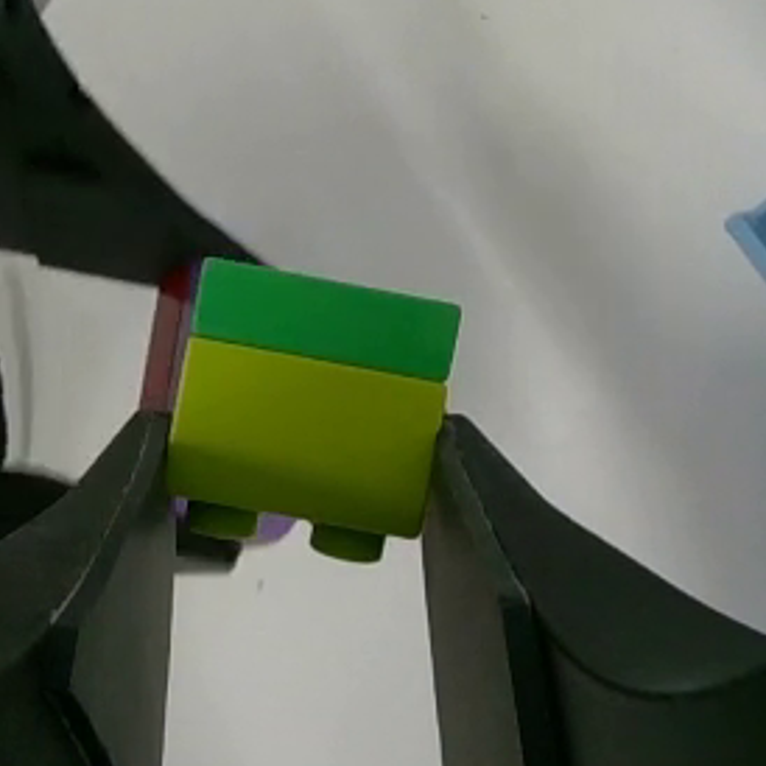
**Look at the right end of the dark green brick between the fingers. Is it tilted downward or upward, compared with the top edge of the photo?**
Down

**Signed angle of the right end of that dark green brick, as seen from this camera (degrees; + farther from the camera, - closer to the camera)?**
2

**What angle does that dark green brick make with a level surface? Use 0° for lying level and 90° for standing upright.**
45 deg

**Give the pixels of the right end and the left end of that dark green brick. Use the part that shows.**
<455, 344> and <196, 299>

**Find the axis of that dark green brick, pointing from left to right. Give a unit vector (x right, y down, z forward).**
x=0.98, y=0.17, z=0.09

